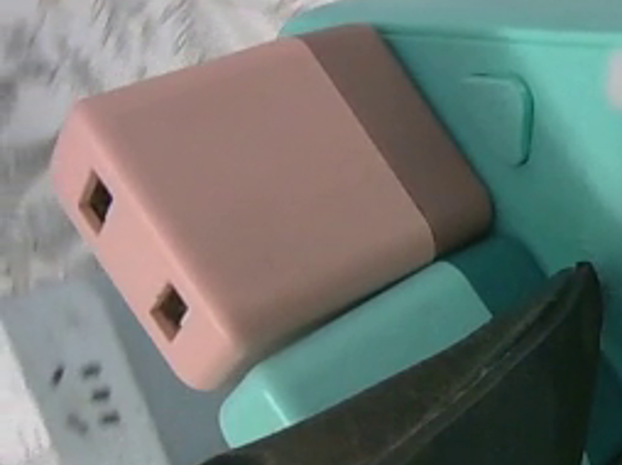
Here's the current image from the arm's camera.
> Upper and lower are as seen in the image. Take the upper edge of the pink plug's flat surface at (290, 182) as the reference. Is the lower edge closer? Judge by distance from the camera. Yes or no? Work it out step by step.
Normal (right, down, forward): x=0.16, y=-0.41, z=-0.90
Result: yes
